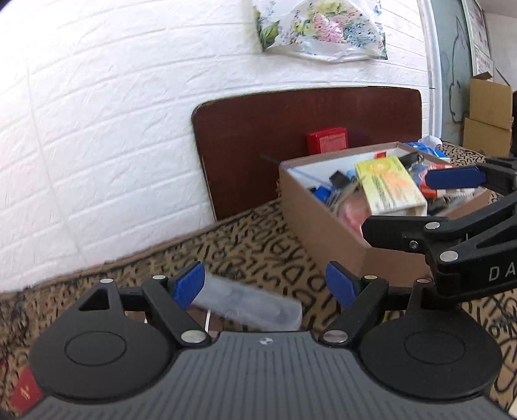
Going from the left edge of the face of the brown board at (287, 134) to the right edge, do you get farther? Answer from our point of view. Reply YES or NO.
YES
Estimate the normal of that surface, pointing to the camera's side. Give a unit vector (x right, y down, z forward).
[0.46, 0.29, -0.84]
